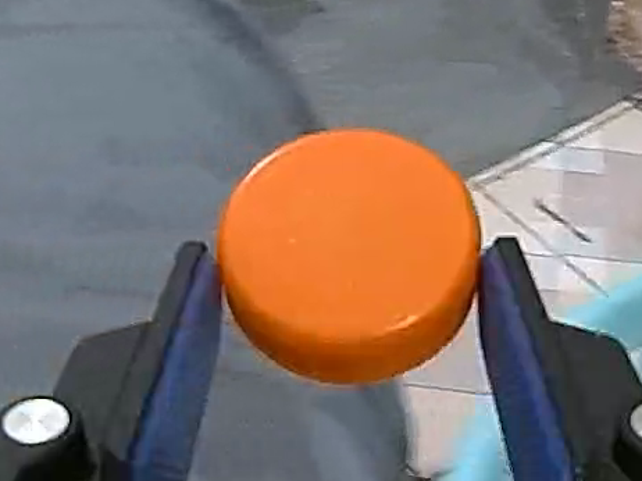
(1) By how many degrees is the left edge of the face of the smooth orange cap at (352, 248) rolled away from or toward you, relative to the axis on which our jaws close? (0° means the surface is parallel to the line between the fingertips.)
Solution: 5 degrees away.
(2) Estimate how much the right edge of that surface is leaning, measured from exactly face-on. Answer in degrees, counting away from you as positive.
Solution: -5
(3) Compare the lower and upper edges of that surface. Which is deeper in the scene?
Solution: Upper.
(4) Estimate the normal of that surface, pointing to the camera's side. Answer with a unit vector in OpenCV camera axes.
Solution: [-0.11, -0.50, -0.86]
